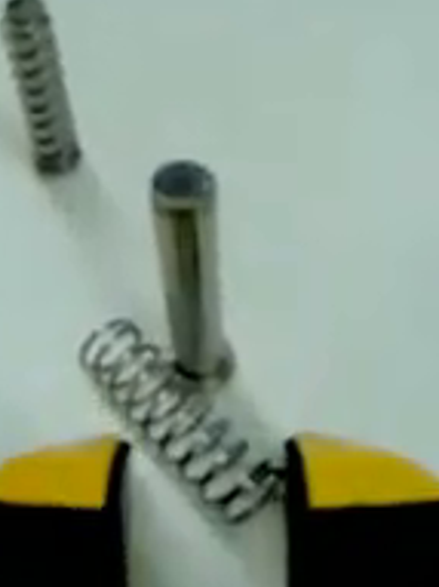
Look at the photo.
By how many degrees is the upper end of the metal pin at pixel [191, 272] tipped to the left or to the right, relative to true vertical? 1° left
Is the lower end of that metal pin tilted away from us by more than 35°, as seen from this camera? yes
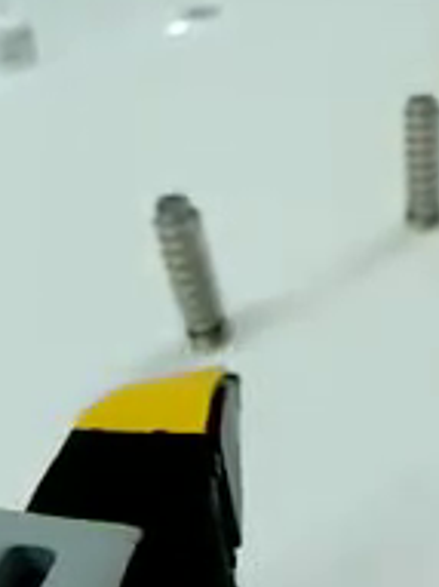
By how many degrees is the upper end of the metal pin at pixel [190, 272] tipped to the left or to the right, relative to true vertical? 0°
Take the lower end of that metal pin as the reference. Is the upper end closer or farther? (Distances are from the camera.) closer
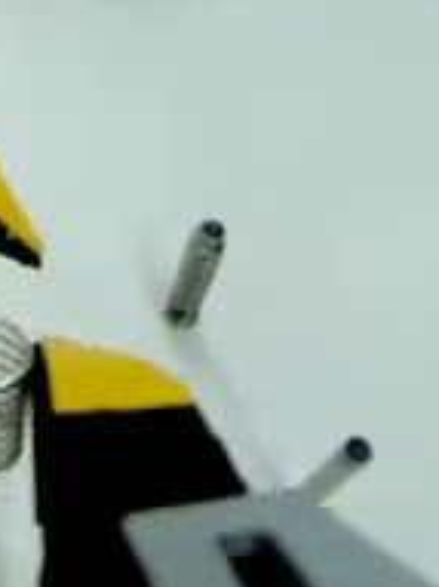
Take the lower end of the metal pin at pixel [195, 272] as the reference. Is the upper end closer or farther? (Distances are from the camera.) closer
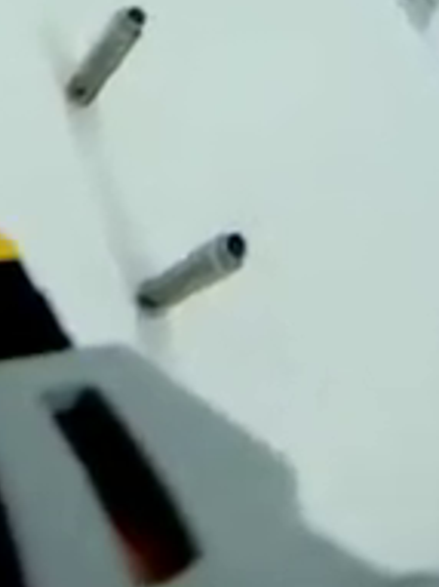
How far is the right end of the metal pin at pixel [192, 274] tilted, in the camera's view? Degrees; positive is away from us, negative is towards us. -50
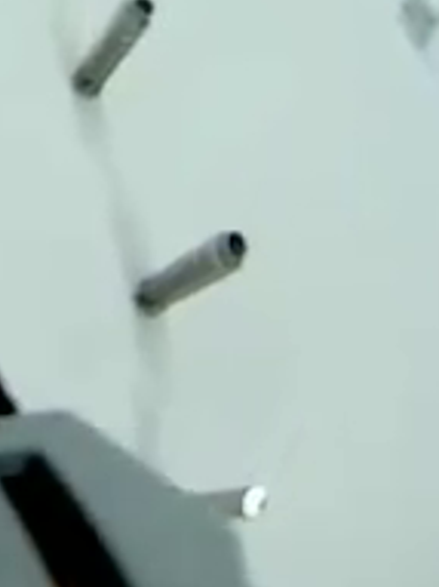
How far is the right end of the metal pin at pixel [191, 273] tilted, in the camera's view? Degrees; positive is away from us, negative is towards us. -49
